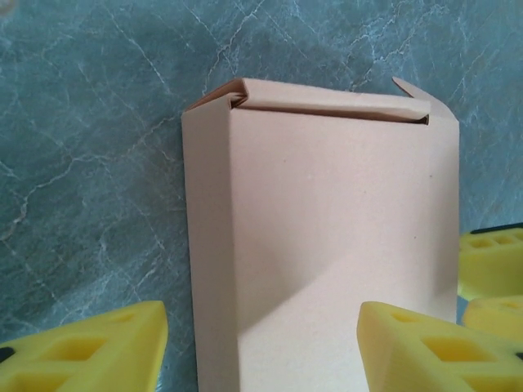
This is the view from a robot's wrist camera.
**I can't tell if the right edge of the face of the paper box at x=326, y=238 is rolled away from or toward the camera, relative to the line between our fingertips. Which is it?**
Away

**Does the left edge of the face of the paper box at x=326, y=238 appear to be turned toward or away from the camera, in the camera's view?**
Toward

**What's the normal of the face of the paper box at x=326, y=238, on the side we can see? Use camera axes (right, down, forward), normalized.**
(0.54, 0.05, -0.84)

